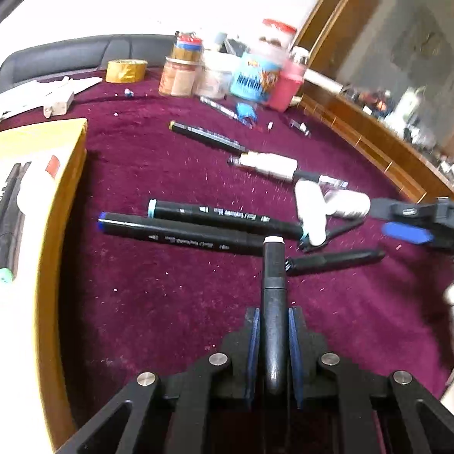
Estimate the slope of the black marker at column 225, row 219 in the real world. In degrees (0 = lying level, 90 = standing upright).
1 degree
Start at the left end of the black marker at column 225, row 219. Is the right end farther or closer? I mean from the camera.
farther
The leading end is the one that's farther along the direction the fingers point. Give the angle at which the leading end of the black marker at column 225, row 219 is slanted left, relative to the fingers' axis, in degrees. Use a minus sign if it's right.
-67
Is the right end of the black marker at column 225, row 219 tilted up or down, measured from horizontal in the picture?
down
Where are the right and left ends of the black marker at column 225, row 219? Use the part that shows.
column 303, row 233 and column 148, row 206
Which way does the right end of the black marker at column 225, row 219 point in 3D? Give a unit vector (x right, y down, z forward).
(0.96, 0.16, 0.24)
